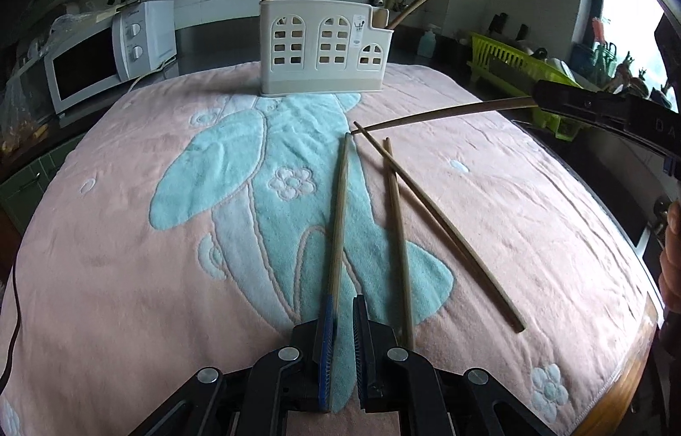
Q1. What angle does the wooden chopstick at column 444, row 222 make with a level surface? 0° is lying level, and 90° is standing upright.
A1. 2°

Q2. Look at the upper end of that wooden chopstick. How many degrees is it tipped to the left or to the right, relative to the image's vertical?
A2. 39° to the left

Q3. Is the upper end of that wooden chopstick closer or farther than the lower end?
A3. farther

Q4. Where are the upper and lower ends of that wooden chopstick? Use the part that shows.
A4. column 353, row 123 and column 522, row 330

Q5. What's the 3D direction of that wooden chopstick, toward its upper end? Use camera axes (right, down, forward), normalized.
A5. [-0.42, -0.70, 0.57]

